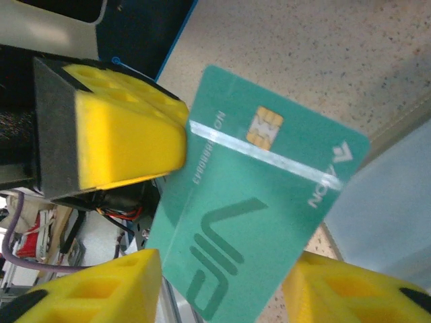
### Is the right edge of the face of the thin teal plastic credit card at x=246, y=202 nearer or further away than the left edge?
Nearer

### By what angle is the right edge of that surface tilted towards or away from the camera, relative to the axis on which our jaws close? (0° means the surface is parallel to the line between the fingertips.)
Towards by 35 degrees

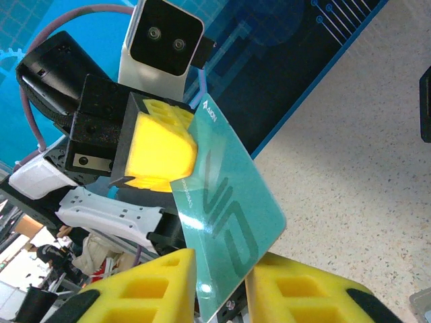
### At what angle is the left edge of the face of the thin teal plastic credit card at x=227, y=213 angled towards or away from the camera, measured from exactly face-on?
Away by 55 degrees

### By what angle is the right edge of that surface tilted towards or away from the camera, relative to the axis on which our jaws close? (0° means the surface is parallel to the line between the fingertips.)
Towards by 56 degrees

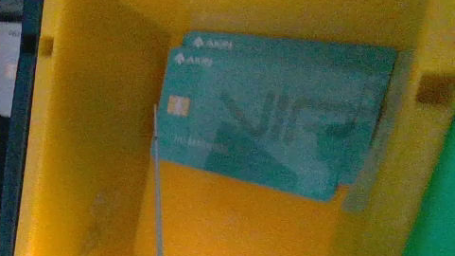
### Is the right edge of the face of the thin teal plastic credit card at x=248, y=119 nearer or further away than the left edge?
Nearer

